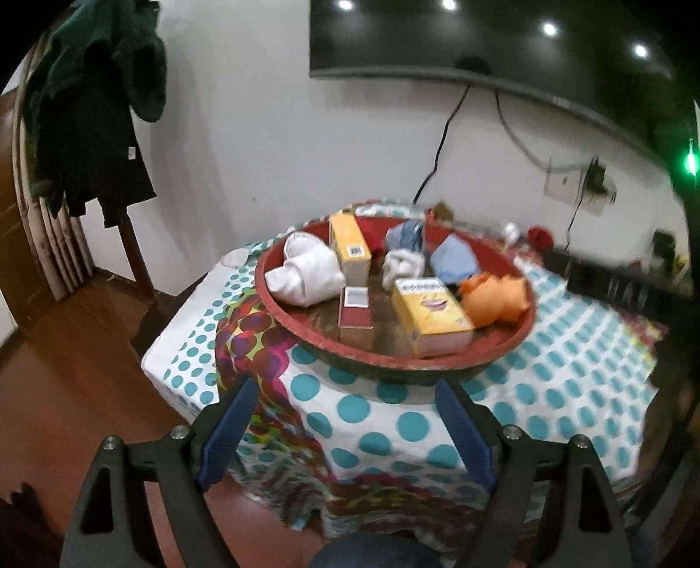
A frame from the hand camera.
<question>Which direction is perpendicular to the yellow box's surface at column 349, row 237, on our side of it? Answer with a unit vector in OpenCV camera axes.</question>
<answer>x=0.02, y=-0.67, z=-0.74</answer>
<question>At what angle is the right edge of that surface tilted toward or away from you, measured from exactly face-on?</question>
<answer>away from me by 2°</answer>
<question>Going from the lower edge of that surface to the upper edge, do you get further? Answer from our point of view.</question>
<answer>yes</answer>
